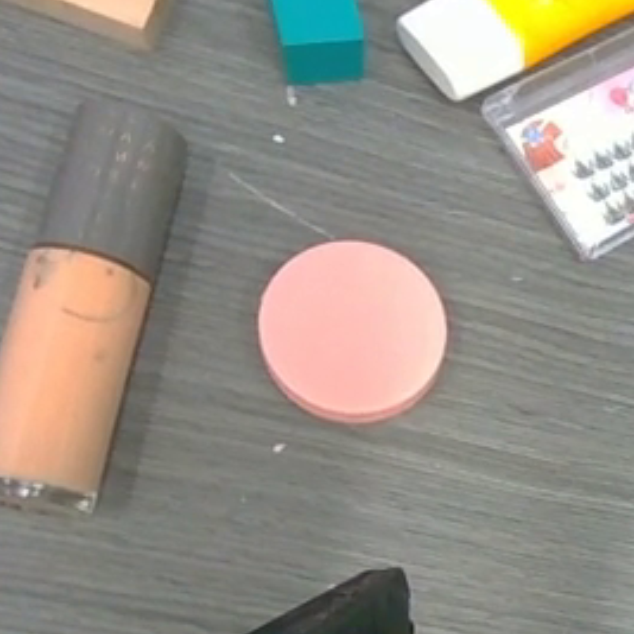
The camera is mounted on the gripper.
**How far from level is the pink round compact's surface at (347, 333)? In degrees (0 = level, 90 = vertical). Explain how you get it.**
Normal (right, down, forward): (-0.04, -0.28, -0.96)
Up: (-0.03, -0.31, -0.95)
Result: 2°

